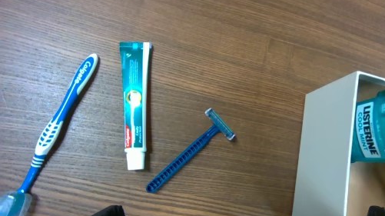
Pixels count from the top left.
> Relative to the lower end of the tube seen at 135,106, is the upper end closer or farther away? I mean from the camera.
Farther away.
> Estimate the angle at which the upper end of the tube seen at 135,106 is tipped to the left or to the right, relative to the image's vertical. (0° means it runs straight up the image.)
Left by 1 degree.
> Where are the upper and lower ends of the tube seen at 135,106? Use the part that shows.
134,40 and 136,169
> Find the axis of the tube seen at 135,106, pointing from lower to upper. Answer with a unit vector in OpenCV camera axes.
[-0.05, -0.96, 0.28]
